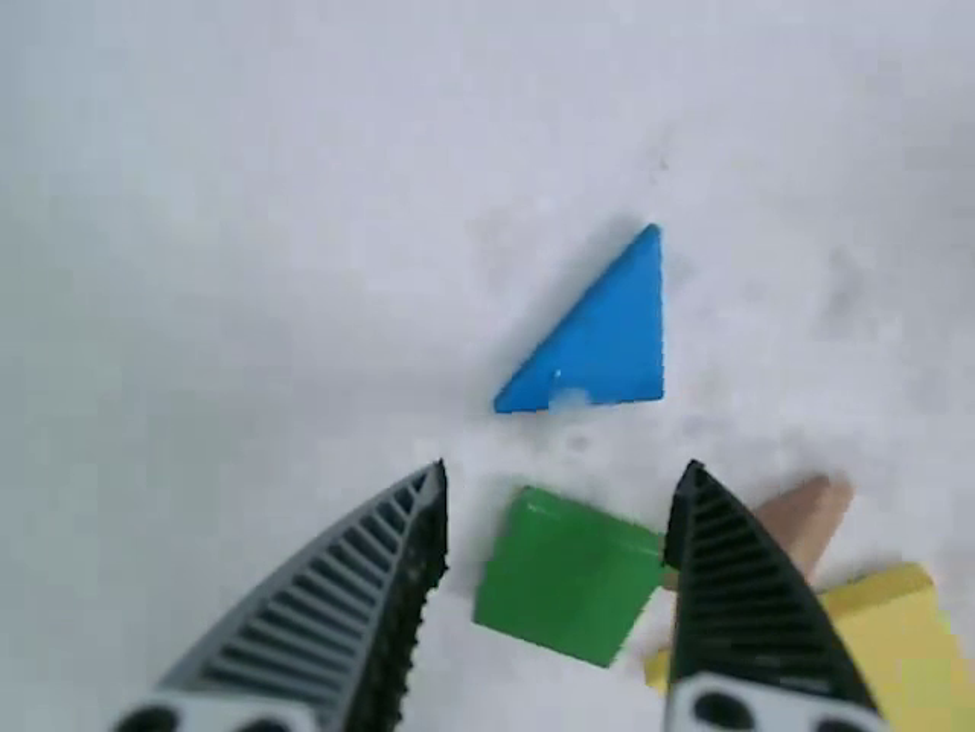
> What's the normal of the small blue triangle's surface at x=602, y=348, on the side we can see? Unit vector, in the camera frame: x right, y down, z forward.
(-0.05, 0.38, -0.92)
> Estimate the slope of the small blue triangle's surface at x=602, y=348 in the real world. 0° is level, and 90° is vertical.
2°
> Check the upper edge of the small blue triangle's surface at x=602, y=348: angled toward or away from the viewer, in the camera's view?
toward the viewer
